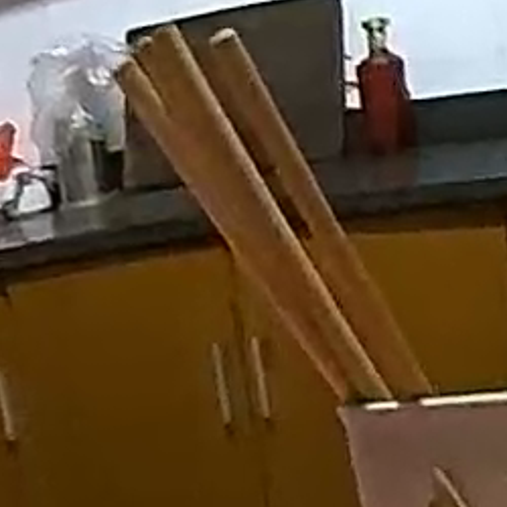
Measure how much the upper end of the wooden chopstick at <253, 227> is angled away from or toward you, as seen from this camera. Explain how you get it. Ends: upper <139, 44>; lower <373, 408>
Axis, lower to upper (right, down, forward): x=-0.56, y=-0.82, z=-0.14
Result: 7 degrees toward me
